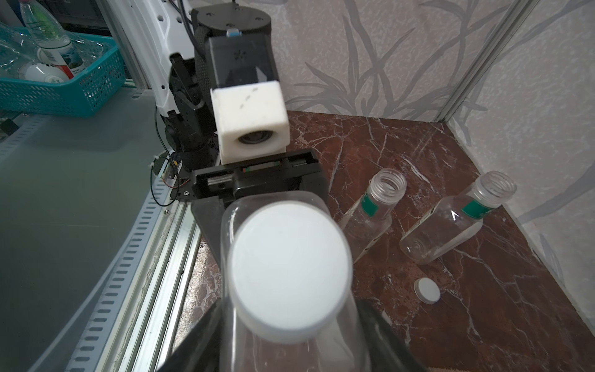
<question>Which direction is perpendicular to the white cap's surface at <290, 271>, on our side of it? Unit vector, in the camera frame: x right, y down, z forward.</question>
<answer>(0.09, -0.51, -0.85)</answer>
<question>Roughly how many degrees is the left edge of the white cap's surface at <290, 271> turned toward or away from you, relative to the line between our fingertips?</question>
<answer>toward by 4°</answer>
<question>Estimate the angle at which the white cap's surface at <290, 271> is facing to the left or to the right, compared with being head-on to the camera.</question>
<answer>right by 4°</answer>
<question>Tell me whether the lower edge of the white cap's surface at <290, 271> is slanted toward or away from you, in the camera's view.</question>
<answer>toward</answer>
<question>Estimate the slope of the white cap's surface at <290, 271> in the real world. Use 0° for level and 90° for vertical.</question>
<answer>7°</answer>
